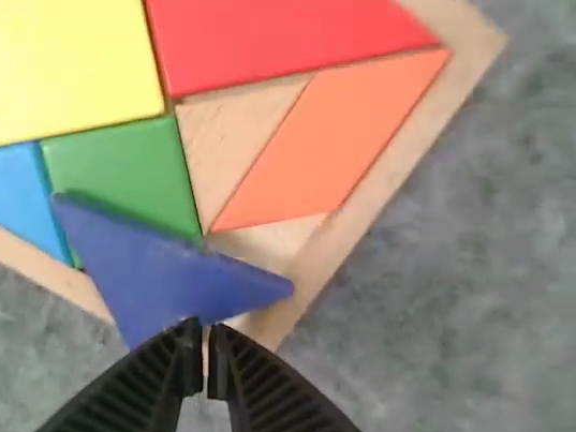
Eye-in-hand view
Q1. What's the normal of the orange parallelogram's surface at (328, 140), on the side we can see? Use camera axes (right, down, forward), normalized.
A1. (0.18, 0.24, -0.95)

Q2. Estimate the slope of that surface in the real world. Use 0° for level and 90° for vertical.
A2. 2°.

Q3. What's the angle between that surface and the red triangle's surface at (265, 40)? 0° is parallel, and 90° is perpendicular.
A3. 3°.

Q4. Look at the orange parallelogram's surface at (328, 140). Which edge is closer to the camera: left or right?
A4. The left edge.

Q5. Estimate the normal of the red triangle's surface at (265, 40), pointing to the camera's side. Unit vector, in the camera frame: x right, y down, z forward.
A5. (0.16, 0.19, -0.97)

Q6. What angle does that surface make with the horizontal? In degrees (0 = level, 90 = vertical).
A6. 1°.

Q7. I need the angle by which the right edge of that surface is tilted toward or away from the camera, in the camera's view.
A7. Away from the camera by 7°.

